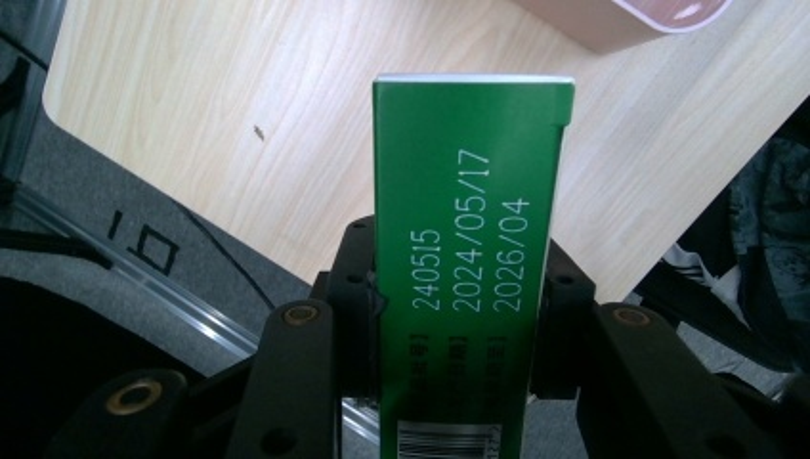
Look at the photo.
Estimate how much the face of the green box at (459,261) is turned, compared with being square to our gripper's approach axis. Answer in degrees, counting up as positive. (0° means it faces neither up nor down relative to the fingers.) -1
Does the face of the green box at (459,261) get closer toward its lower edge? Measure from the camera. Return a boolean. False
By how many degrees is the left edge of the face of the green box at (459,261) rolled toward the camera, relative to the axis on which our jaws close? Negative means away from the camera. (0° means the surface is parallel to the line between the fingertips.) -2
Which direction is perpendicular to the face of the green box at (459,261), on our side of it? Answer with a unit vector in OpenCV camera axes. x=-0.04, y=0.31, z=-0.95
